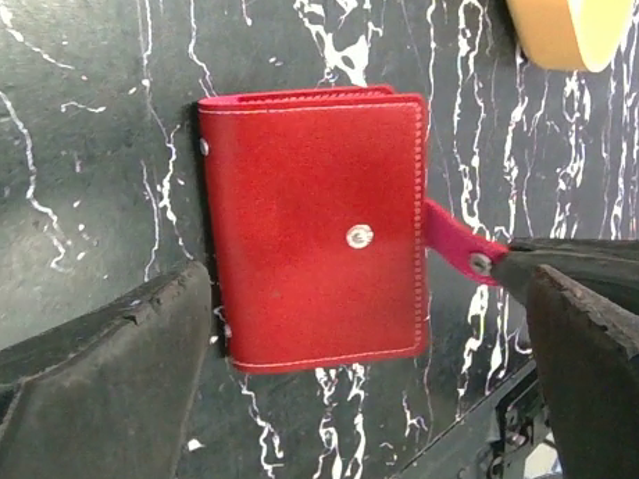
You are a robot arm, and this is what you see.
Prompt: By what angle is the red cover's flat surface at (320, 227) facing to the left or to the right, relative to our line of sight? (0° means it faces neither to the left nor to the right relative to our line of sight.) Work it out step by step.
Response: Normal (right, down, forward): [0.03, 0.37, -0.93]
Result: Right by 2 degrees.

